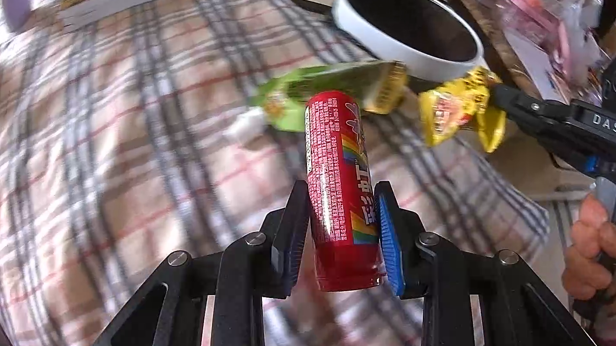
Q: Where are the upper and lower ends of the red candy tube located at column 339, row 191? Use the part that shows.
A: column 328, row 91 and column 351, row 290
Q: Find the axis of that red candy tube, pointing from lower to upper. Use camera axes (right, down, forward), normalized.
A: x=-0.06, y=-0.93, z=0.37
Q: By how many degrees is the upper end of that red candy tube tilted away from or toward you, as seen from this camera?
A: 20° away from me.
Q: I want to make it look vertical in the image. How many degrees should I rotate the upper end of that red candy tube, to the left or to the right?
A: Turn it 7° to the right.
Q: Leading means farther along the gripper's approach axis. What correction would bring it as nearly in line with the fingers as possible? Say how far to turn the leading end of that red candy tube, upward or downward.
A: Turn it 43° downward.
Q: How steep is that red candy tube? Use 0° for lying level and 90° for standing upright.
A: 3°.
